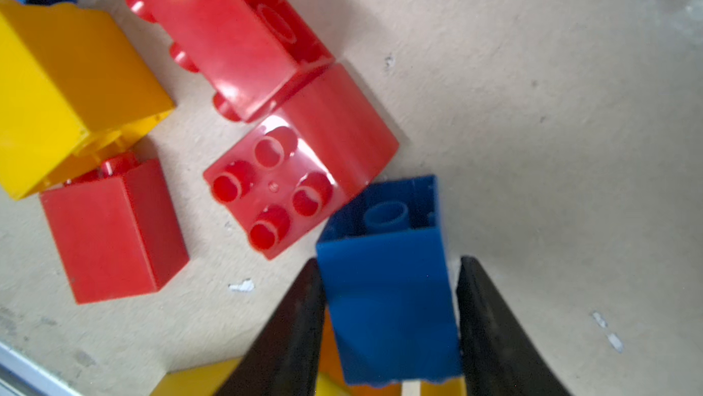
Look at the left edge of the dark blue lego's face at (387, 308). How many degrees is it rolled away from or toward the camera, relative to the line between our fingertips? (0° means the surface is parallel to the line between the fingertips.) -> Away by 6°
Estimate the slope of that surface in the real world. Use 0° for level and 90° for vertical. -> 2°
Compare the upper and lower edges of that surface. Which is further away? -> Lower
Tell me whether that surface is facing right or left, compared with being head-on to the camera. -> Left
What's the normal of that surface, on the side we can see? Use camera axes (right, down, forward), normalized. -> [-0.21, 0.40, -0.89]
